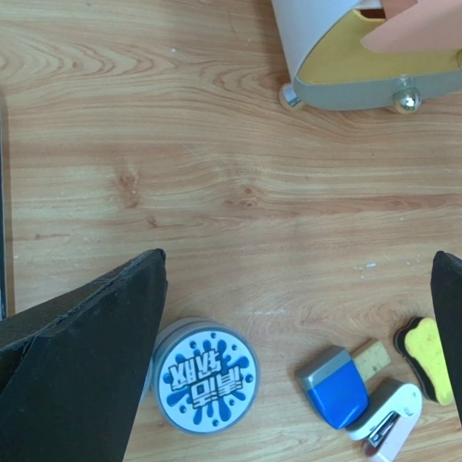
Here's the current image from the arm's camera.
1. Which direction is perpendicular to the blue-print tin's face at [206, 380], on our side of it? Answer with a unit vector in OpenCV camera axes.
[0.24, -0.11, -0.96]
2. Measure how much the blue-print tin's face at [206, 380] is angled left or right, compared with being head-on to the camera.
11 degrees right
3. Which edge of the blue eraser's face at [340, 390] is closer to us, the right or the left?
Left
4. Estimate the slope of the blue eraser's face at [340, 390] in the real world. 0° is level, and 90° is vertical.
1 degree
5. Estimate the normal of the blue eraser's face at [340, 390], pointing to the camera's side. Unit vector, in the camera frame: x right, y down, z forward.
[0.25, -0.11, -0.96]
